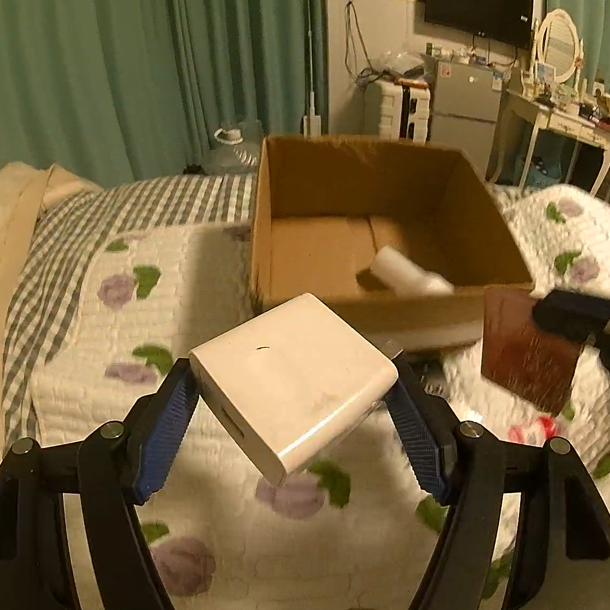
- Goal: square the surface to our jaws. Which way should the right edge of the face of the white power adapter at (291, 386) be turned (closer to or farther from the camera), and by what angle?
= Turn it 2 degrees closer to the camera
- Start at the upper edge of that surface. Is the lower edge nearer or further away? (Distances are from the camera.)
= Nearer
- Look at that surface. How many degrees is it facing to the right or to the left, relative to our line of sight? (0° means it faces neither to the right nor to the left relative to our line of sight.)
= 4 degrees right
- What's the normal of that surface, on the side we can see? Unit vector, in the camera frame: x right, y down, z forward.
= x=0.09, y=-0.65, z=-0.76
